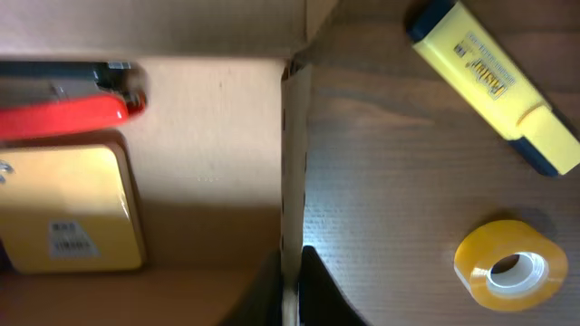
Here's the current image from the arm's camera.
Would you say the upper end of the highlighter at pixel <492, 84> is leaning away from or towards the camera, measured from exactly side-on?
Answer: Towards the camera
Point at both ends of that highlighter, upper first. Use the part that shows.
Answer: <425, 7> and <569, 171>
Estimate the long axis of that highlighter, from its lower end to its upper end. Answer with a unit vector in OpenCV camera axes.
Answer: [-0.74, -0.63, -0.21]
